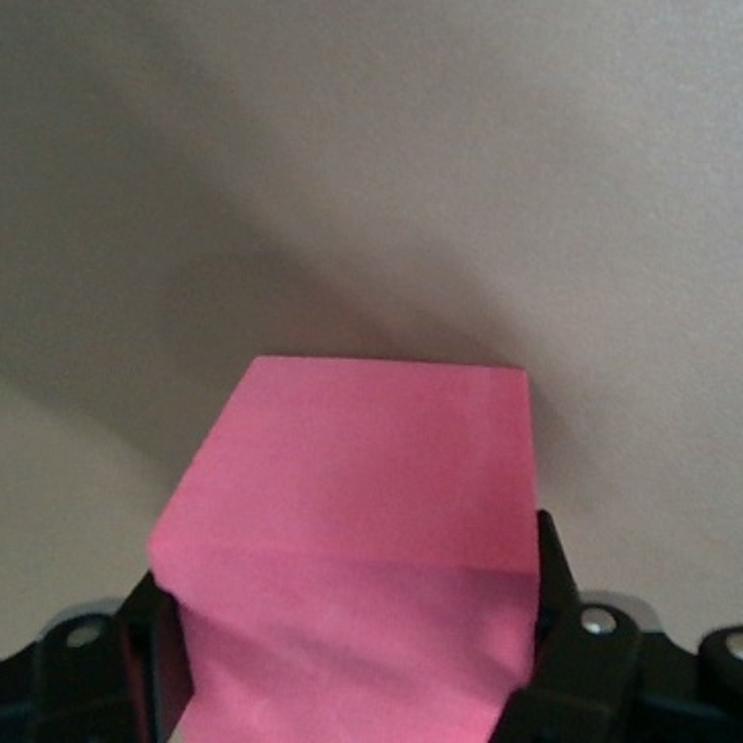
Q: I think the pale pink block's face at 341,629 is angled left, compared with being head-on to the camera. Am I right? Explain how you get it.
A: Normal (right, down, forward): (-0.17, 0.44, -0.88)
Result: yes
